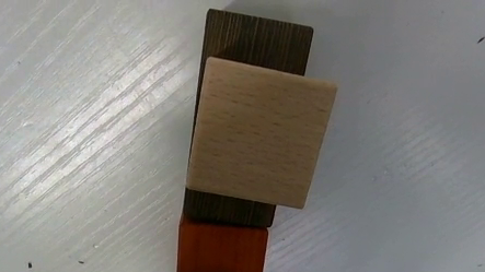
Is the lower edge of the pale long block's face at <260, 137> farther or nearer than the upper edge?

Farther.

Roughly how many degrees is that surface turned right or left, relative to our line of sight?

Right by 4°.

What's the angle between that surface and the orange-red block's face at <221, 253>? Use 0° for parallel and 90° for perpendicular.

1°.

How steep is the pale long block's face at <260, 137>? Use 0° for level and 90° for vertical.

1°.

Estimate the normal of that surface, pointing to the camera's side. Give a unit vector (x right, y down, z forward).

(0.04, 0.17, -0.98)

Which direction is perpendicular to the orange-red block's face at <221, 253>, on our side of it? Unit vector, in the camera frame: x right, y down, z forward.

(0.04, 0.18, -0.98)

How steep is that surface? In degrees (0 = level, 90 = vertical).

1°.

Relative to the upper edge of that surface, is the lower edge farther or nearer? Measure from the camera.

Farther.

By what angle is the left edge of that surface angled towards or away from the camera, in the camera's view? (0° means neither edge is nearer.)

0°.

